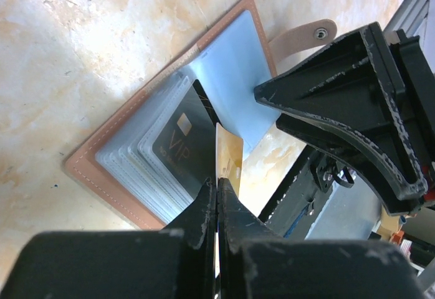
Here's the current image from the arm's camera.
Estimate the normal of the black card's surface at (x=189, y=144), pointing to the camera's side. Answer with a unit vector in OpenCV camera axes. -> x=0.79, y=0.16, z=-0.60
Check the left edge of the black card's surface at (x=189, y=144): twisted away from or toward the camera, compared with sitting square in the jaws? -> Toward the camera.
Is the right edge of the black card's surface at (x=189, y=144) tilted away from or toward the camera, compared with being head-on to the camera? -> Away from the camera.
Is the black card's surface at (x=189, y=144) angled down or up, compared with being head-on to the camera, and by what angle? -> Down by 12°.
